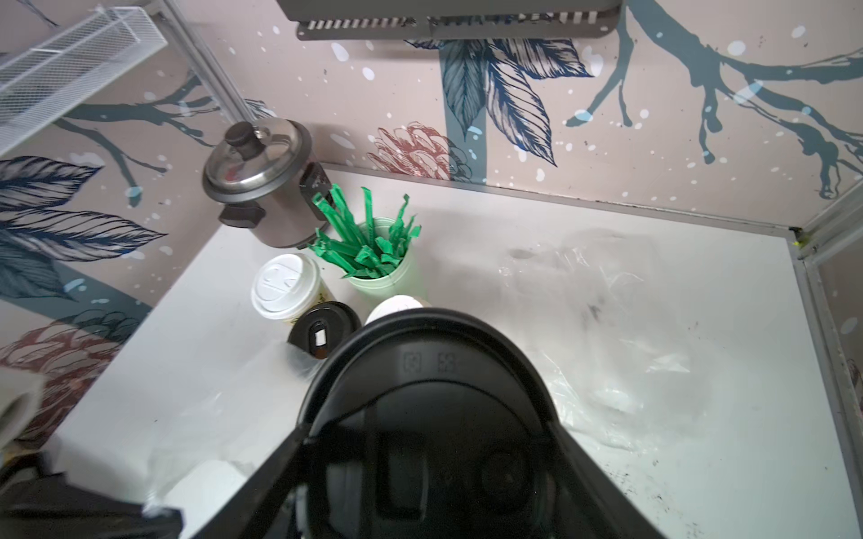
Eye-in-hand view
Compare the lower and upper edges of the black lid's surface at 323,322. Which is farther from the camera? upper
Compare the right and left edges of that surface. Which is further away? left
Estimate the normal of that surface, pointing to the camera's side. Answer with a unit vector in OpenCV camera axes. x=-0.15, y=-0.51, z=-0.85
